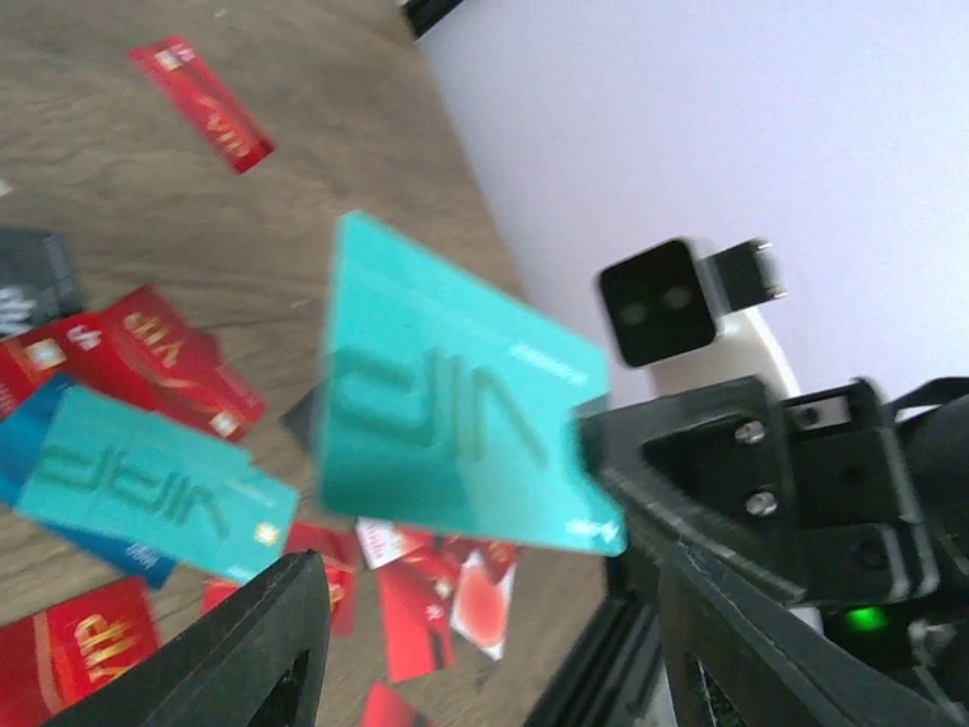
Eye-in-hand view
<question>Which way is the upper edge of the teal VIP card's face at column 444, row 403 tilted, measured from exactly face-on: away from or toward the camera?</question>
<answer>away from the camera</answer>
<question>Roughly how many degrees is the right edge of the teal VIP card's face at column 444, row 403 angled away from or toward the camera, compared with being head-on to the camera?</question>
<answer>40° away from the camera</answer>
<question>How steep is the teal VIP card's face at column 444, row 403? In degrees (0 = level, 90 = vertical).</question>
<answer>17°</answer>
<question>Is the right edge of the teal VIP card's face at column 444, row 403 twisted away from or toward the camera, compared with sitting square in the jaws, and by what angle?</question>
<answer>44° away from the camera</answer>
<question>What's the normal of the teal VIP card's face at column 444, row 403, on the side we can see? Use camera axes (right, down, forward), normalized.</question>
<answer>(0.69, -0.21, -0.70)</answer>
